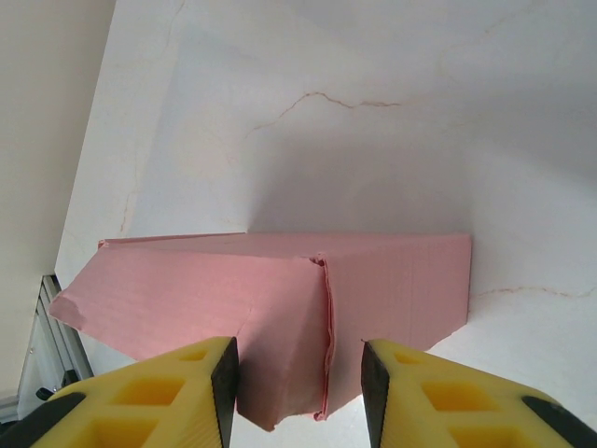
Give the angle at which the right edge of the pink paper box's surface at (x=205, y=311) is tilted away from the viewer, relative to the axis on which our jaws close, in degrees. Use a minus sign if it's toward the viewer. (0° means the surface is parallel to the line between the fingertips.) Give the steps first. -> Normal (right, down, forward): [-0.60, -0.41, -0.69]
Line between the fingertips: [1.00, 0.01, 0.00]
Result: -37
